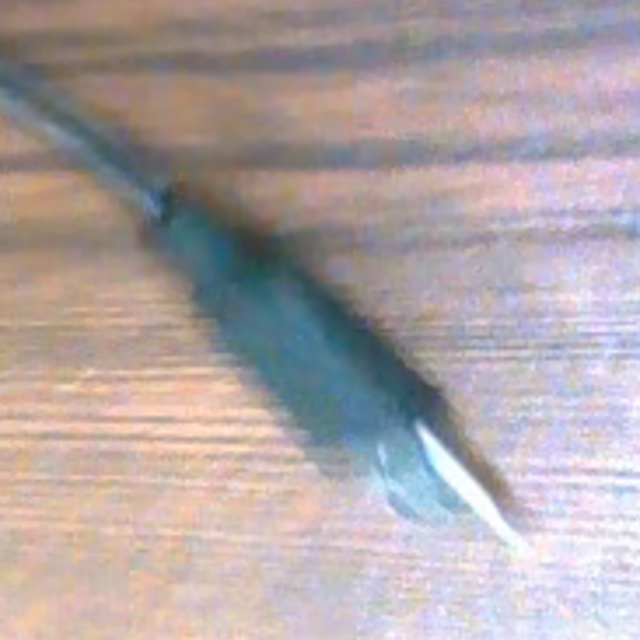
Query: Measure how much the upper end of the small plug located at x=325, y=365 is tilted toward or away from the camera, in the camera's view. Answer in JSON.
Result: {"direction": "toward", "degrees": 21}
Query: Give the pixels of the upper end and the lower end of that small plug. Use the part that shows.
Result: x=165, y=200 and x=510, y=556
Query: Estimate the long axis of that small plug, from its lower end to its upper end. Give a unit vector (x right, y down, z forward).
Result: x=-0.60, y=-0.73, z=-0.32
